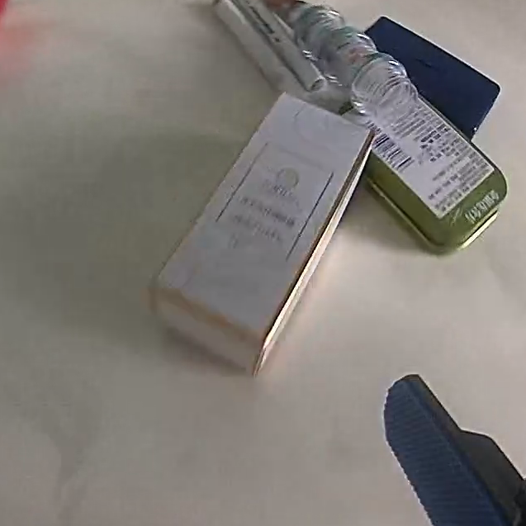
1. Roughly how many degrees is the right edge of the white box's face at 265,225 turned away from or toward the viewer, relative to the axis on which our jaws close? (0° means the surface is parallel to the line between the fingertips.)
Toward by 6 deg.
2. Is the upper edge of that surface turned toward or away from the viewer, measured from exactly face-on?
Away.
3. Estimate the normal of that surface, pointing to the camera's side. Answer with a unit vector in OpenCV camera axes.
[0.05, -0.43, -0.90]
